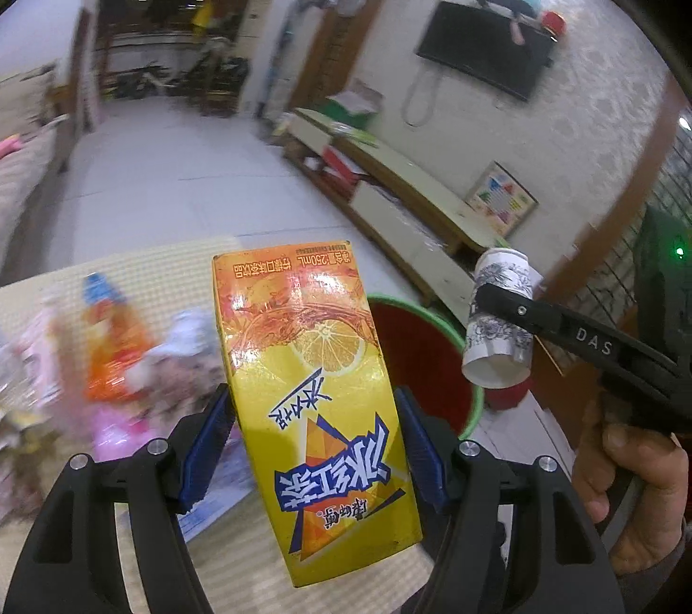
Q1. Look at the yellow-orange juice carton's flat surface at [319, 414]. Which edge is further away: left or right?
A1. The right edge

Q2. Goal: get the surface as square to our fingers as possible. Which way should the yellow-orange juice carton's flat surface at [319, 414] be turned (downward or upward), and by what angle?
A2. Turn it 32° downward

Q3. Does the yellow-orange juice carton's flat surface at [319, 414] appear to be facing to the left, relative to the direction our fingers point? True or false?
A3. False

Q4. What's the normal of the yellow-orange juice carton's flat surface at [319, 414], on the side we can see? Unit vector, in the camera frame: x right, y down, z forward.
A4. [0.31, -0.32, -0.89]

